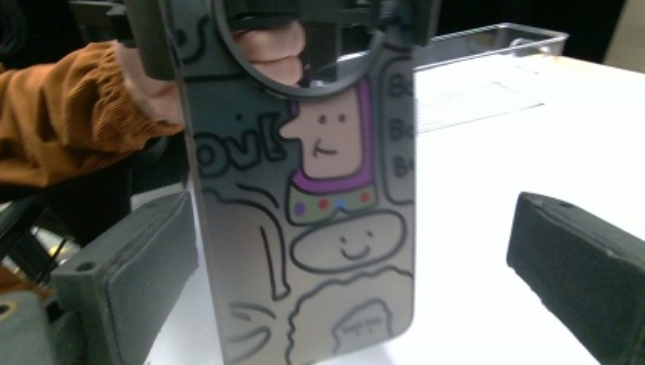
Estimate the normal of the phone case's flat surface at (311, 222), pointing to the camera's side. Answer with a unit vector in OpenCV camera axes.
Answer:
(0.26, 0.22, -0.94)
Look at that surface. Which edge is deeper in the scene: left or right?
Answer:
right
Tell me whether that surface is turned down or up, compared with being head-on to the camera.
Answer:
down
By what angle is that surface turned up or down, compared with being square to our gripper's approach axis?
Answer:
up by 5 degrees
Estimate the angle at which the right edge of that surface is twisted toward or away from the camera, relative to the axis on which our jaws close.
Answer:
away by 15 degrees
